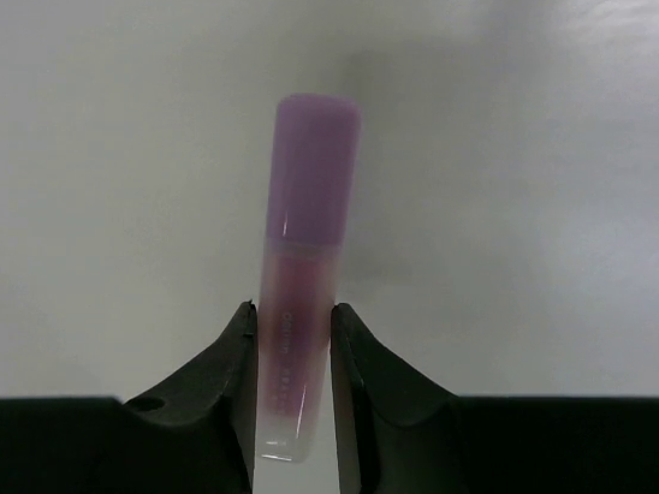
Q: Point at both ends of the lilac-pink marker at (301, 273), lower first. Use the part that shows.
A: (287, 460) and (314, 94)
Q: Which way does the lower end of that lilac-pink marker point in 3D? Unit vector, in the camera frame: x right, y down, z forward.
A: (-0.09, 0.95, 0.28)
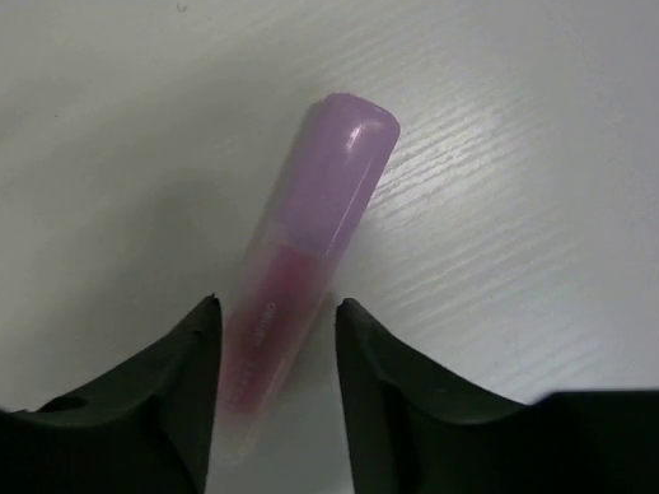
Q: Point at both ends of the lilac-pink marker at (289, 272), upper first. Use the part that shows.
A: (358, 97) and (216, 454)
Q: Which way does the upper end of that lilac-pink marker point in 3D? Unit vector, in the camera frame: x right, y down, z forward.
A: (0.37, -0.92, -0.12)
